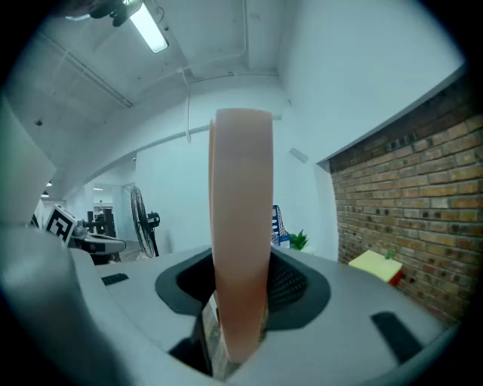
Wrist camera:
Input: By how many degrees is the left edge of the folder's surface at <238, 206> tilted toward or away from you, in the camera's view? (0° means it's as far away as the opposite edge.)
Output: 3° toward.
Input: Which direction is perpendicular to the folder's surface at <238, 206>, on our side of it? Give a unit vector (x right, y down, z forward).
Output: [0.07, 0.04, -1.00]
